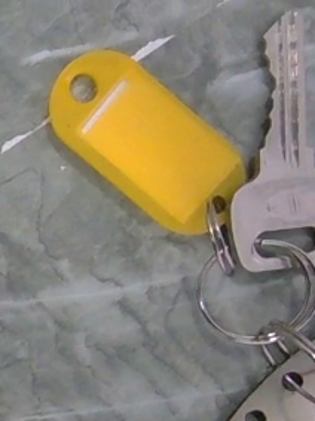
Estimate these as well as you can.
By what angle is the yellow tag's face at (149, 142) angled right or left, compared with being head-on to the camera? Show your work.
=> Normal (right, down, forward): (0.31, -0.06, -0.95)
Result: 17 degrees right
